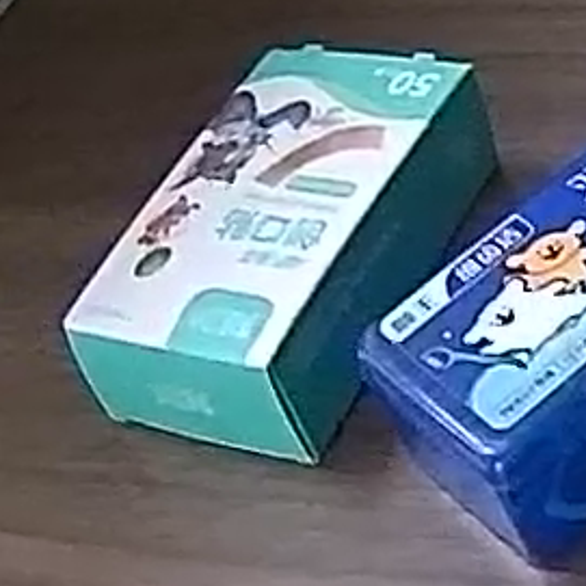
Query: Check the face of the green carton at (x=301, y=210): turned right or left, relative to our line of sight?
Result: left
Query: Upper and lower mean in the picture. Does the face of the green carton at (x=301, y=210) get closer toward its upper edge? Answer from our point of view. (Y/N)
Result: N
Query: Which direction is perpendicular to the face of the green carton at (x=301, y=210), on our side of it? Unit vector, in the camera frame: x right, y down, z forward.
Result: x=-0.36, y=-0.71, z=-0.60
